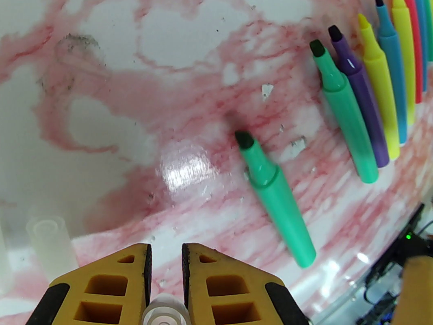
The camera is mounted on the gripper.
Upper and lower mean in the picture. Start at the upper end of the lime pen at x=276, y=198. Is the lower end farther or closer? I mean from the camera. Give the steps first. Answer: Ends: lower x=310, y=265; upper x=237, y=130
Axis, upper to lower (right, down, forward): (0.48, 0.69, 0.54)
Result: farther
